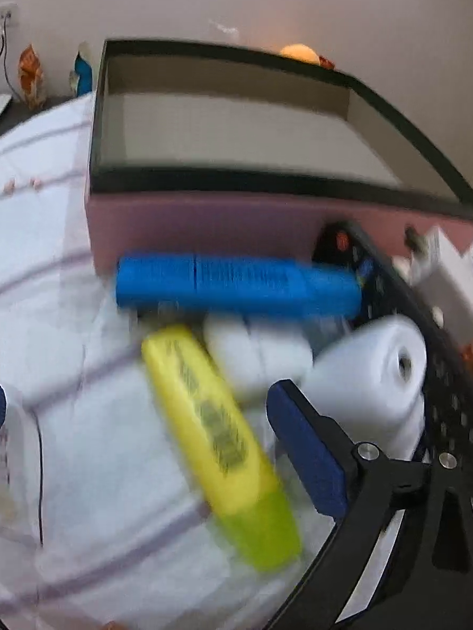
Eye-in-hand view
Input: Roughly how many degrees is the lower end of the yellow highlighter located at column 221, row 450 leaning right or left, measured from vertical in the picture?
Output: right by 27°
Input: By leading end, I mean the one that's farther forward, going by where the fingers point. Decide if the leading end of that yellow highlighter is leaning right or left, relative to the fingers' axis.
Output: left
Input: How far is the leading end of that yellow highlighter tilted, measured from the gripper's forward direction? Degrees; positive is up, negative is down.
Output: 38
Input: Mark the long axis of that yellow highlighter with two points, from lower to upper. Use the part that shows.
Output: column 281, row 566 and column 159, row 330
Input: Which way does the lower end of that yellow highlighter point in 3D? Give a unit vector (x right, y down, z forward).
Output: (0.52, 0.78, -0.35)
